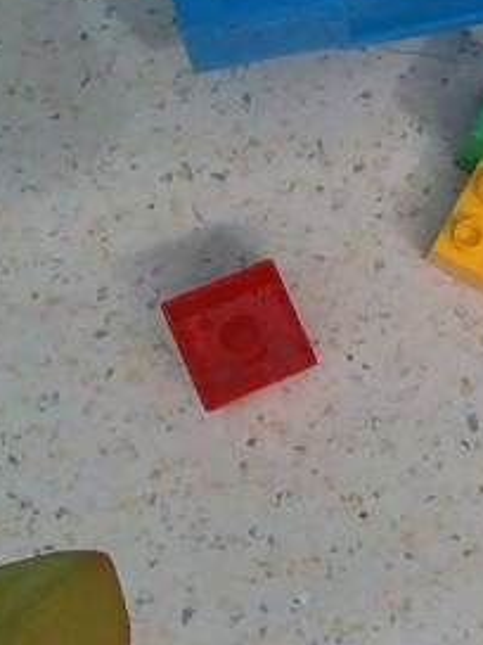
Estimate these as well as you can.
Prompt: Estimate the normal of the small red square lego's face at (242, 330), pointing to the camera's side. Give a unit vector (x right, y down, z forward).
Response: (-0.06, -0.07, -1.00)

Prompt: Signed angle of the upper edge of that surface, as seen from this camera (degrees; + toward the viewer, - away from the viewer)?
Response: -3

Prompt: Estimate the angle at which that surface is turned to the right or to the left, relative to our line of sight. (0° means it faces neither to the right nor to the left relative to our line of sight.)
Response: 3° left

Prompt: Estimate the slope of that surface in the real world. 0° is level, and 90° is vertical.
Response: 3°

